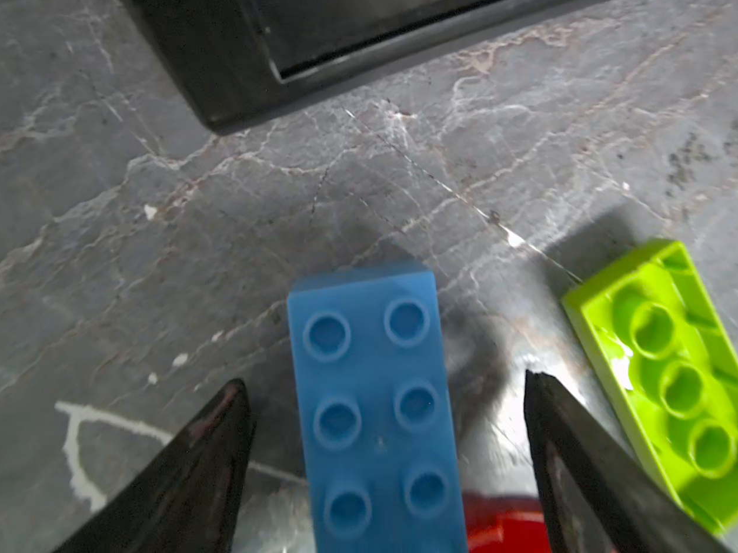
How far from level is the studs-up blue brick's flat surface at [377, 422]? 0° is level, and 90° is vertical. 4 deg.
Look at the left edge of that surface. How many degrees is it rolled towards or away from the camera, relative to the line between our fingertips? 6 deg towards the camera.
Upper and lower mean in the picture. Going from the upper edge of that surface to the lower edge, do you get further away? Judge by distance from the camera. Yes.
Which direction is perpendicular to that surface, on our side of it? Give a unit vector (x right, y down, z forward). x=0.06, y=0.12, z=-0.99
